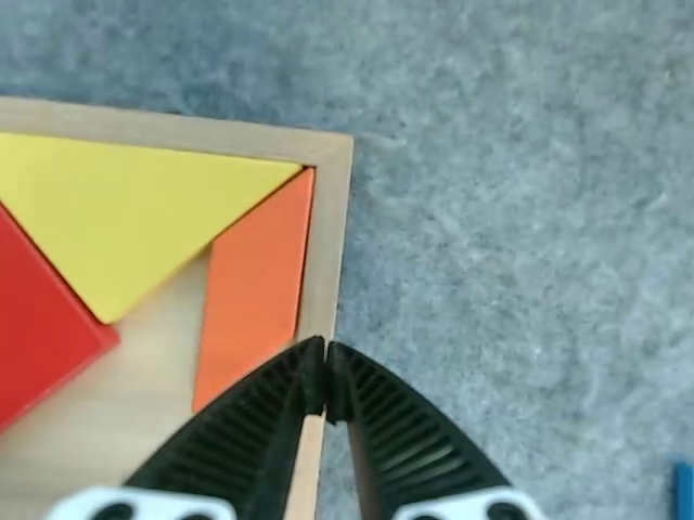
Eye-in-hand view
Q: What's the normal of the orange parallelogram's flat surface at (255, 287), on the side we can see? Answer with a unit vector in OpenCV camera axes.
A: [0.05, 0.00, -1.00]
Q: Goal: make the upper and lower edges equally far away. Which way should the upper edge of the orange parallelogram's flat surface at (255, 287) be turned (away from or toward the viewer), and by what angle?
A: turn it away from the viewer by 3 degrees
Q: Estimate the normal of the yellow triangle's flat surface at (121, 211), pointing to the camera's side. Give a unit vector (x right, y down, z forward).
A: [0.02, -0.03, -1.00]
